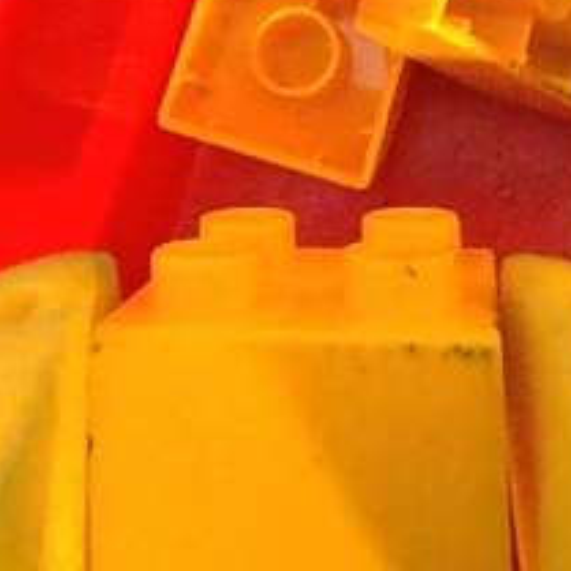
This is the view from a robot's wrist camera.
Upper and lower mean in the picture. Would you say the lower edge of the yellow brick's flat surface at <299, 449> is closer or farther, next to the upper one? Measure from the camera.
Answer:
farther
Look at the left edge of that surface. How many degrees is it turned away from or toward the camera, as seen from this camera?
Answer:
away from the camera by 5°
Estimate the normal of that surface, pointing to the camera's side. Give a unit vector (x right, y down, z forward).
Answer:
(-0.10, 0.25, -0.96)
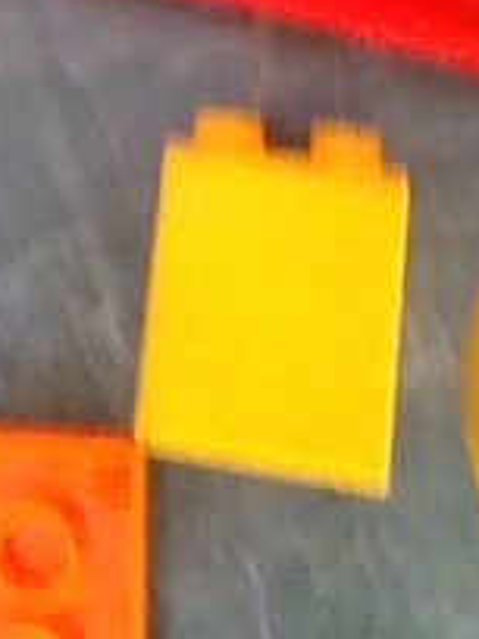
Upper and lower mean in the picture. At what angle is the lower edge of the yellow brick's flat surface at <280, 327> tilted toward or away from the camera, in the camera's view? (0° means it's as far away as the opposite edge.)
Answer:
away from the camera by 7°
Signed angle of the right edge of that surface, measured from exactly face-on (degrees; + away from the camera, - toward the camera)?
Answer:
-1
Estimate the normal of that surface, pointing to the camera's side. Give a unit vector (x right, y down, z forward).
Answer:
(-0.05, 0.12, -0.99)
